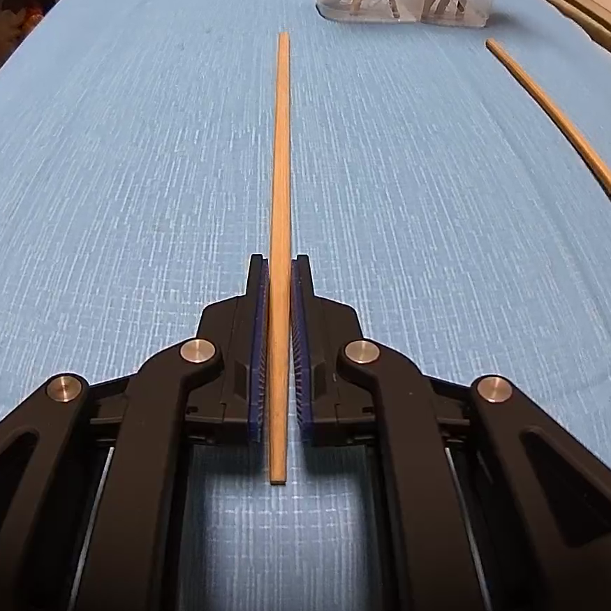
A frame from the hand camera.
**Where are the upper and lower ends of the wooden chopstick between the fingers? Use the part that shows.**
<283, 32> and <275, 484>

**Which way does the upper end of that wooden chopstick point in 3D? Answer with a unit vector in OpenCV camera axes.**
x=-0.02, y=-0.86, z=0.51

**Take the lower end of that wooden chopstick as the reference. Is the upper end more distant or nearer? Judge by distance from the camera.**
more distant

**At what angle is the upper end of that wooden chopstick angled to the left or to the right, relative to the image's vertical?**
1 deg to the right

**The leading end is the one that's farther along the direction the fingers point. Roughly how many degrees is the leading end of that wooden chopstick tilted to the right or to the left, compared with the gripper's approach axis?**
1 deg to the right

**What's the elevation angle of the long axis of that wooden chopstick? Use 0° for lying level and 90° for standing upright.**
1 deg

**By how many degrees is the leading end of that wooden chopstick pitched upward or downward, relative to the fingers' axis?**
25 deg upward

